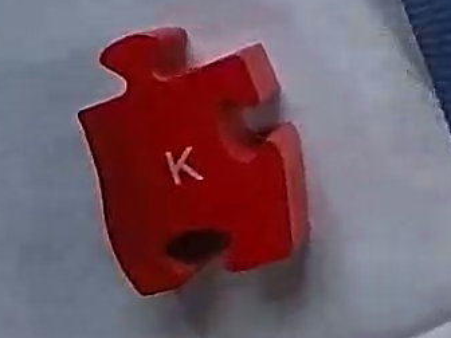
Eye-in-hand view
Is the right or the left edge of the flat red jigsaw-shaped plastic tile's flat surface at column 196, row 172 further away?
Left.
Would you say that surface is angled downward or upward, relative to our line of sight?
Down.
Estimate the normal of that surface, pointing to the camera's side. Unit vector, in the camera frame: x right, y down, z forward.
(-0.25, 0.24, -0.94)
